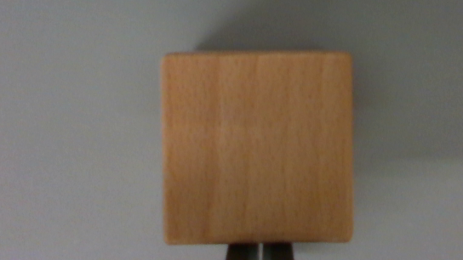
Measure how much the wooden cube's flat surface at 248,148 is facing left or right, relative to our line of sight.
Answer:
Left by 2 deg.
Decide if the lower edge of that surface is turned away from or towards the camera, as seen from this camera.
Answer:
Away.
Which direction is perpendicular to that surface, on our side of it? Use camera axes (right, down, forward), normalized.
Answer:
(-0.06, 0.18, -0.98)
